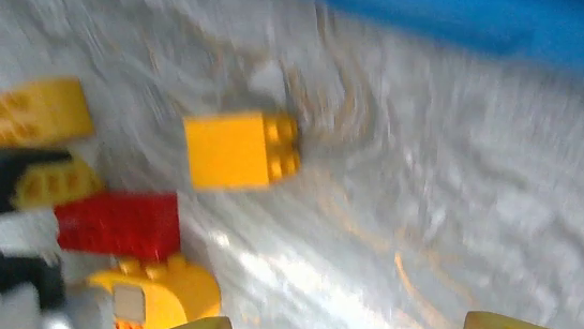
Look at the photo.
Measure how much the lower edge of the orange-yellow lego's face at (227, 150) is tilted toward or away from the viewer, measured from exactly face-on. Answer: 5 degrees away.
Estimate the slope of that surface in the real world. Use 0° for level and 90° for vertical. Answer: 0 degrees.
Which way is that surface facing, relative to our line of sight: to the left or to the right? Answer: Left.
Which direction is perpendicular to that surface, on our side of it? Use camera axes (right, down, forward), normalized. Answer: [-0.36, 0.11, -0.93]
